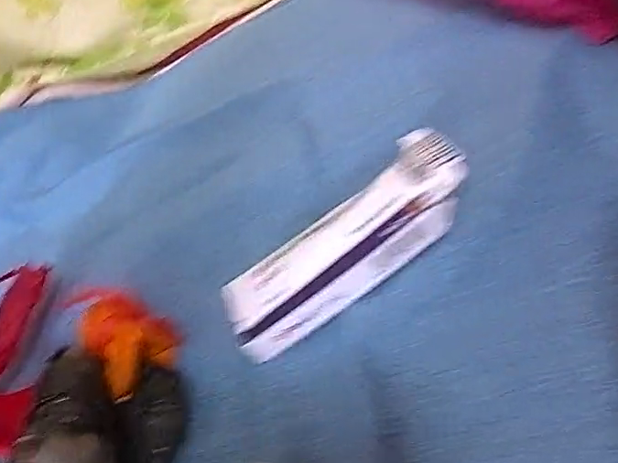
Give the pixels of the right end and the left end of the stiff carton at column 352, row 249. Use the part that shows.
column 465, row 155 and column 232, row 340
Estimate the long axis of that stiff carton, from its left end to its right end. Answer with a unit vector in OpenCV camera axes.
(0.78, -0.62, -0.09)
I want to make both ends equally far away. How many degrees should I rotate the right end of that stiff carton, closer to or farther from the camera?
Turn it farther from the camera by 3 degrees
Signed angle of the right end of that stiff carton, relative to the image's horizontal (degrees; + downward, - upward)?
-38
